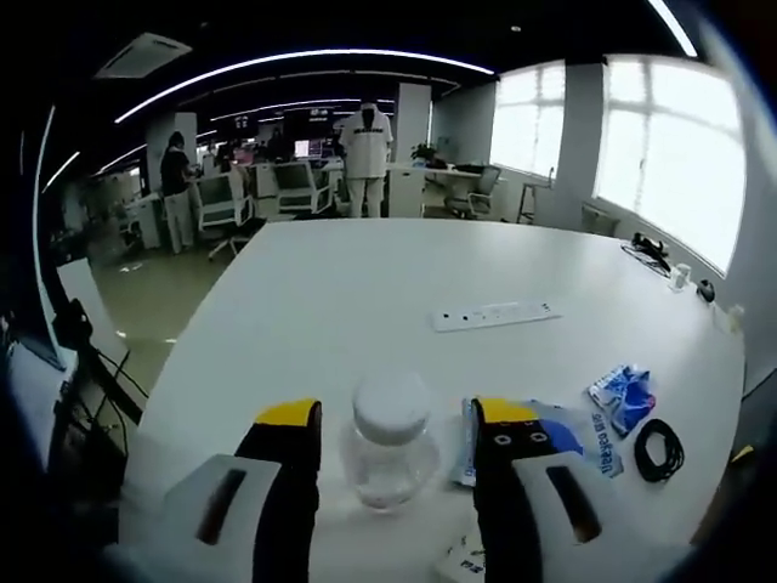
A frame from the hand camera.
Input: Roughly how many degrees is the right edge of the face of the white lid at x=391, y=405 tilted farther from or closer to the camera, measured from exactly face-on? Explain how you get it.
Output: Normal (right, down, forward): x=-0.01, y=-0.70, z=-0.72
Result: 0 degrees.
